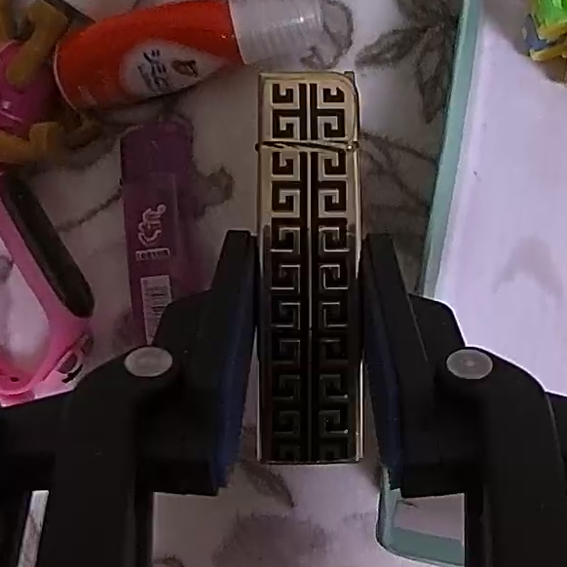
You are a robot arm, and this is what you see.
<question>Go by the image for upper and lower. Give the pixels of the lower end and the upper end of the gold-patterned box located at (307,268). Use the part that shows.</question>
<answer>(310,463) and (304,72)</answer>
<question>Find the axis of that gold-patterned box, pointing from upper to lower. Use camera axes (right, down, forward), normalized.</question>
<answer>(0.01, 1.00, 0.07)</answer>
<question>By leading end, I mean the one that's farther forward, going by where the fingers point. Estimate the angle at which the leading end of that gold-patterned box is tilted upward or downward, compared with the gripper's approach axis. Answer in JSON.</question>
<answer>{"direction": "up", "degrees": 61}</answer>
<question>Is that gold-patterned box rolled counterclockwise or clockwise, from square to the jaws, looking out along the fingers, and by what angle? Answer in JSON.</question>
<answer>{"direction": "CCW", "degrees": 1}</answer>
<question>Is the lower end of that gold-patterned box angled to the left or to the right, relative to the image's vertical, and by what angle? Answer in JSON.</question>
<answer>{"direction": "right", "degrees": 1}</answer>
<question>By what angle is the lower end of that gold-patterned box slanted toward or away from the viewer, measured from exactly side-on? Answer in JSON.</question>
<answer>{"direction": "away", "degrees": 3}</answer>
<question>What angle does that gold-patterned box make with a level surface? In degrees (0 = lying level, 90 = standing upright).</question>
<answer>5 degrees.</answer>
